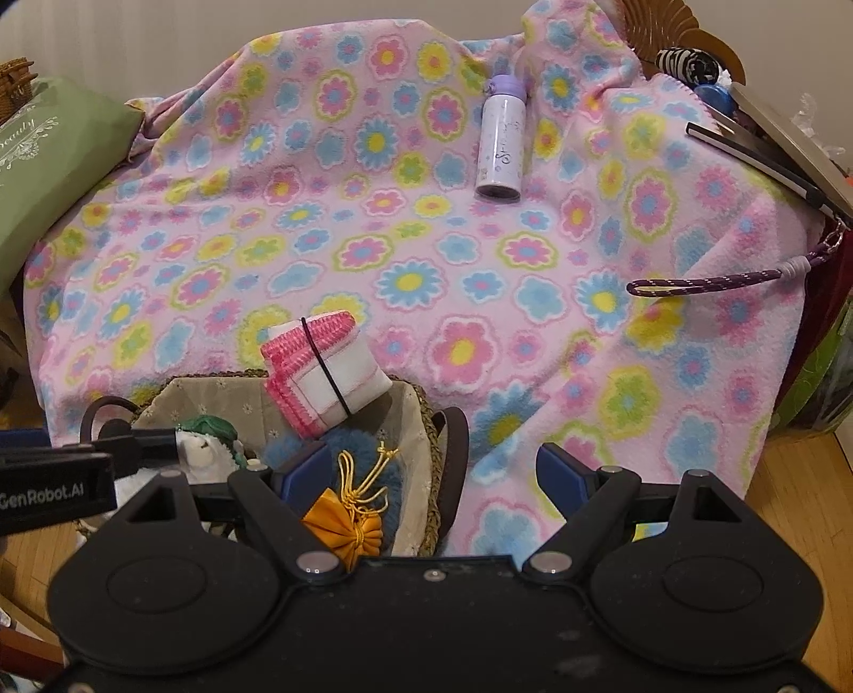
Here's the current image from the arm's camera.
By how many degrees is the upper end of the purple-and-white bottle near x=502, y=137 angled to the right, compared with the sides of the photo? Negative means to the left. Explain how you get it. Ends: upper x=504, y=74; lower x=498, y=201
Result: 3
